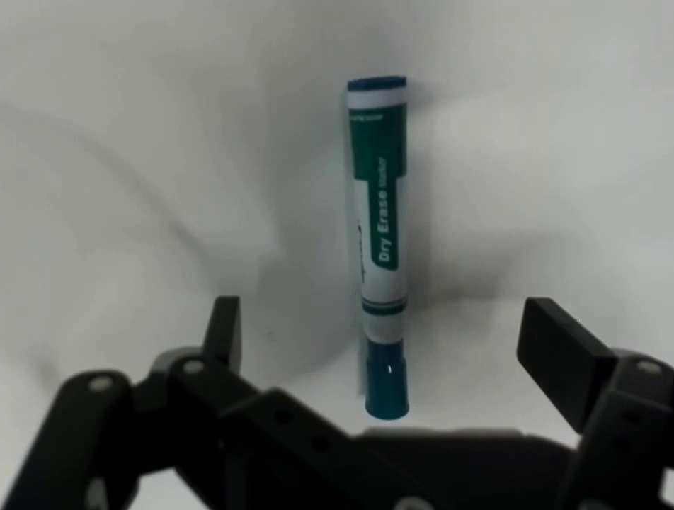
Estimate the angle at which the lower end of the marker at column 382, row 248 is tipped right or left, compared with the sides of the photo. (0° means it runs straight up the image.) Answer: 1 degree right
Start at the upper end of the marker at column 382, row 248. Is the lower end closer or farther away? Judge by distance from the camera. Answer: Farther away
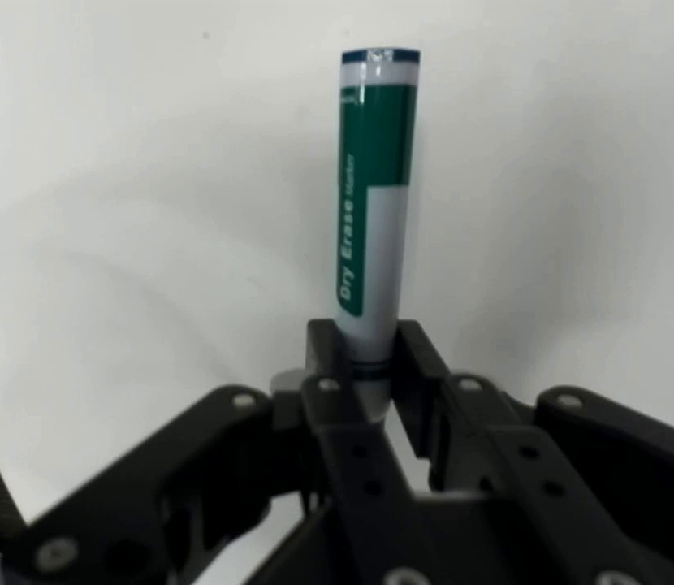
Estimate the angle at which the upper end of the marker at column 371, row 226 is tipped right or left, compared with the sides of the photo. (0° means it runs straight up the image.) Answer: 3 degrees right
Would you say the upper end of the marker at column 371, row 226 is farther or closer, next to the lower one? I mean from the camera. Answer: Closer
